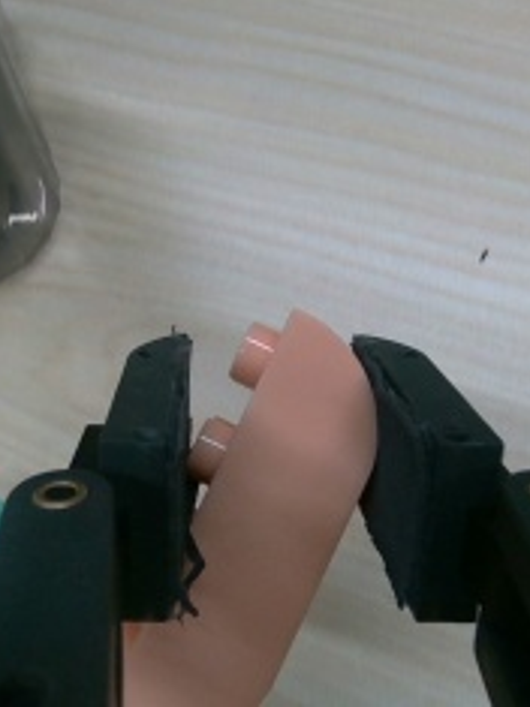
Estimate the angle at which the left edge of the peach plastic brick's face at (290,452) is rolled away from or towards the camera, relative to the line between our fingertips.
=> towards the camera by 7°
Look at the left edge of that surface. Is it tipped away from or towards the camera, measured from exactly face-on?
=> towards the camera
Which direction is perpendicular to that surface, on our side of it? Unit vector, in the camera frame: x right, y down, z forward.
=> (0.19, -0.26, -0.95)
